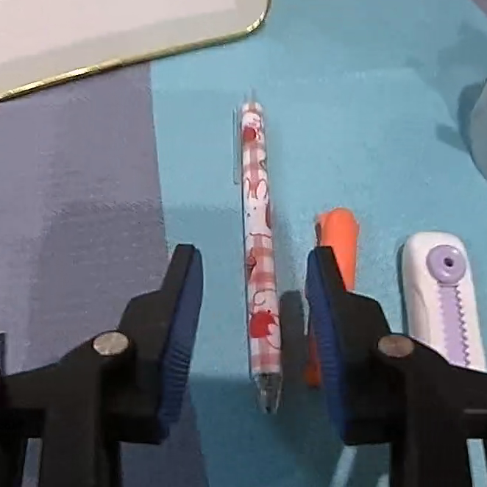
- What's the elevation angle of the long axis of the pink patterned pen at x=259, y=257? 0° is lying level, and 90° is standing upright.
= 0 deg
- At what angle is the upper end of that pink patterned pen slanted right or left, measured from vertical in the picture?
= 3 deg left
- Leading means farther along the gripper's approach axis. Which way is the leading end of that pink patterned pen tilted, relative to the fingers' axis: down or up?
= up
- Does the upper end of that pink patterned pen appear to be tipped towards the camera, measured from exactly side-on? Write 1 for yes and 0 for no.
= 0
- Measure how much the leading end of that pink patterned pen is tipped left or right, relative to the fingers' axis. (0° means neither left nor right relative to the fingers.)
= 4 deg left
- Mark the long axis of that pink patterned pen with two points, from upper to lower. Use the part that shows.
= x=251, y=101 and x=269, y=412
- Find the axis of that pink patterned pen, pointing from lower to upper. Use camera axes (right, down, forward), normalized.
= [-0.03, -0.88, 0.47]
